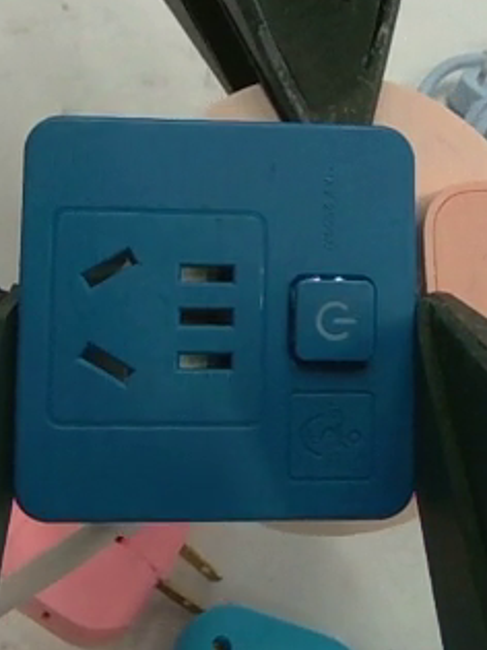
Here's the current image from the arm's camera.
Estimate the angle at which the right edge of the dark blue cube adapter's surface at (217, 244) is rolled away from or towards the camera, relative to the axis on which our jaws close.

5° away from the camera

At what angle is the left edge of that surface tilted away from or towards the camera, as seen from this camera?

4° towards the camera

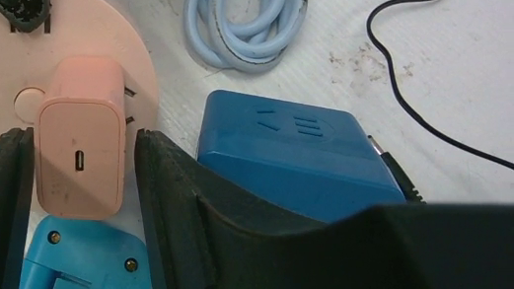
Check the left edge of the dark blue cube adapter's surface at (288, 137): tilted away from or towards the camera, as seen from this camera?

towards the camera

